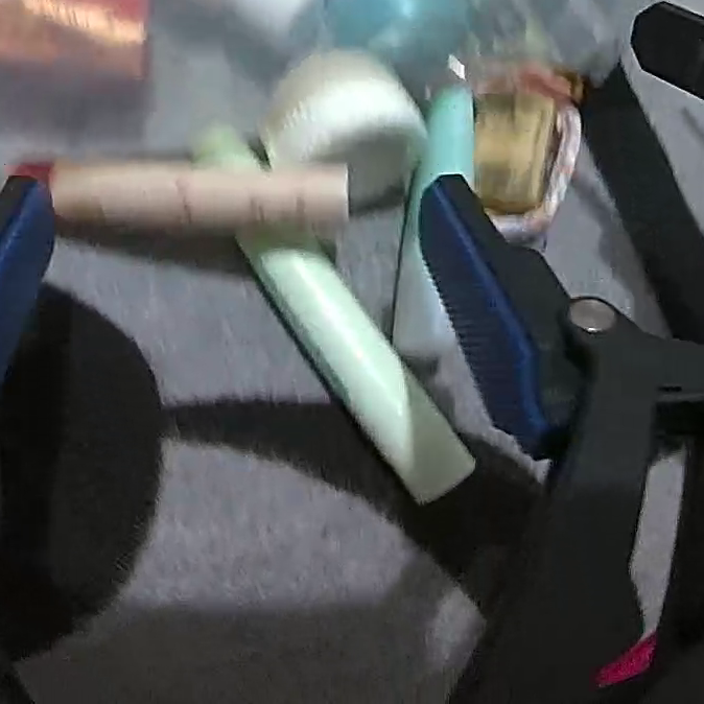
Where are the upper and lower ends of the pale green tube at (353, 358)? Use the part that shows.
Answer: (259, 221) and (450, 489)
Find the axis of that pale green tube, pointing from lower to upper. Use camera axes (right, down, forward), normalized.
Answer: x=-0.56, y=-0.82, z=0.10
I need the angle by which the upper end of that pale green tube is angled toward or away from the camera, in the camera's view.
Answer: Away from the camera by 6°.
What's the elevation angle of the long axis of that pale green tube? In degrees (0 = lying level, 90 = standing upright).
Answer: 1°.
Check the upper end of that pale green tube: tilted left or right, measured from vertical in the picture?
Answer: Left.
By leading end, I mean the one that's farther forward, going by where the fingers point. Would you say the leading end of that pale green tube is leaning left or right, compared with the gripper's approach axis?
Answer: Left.
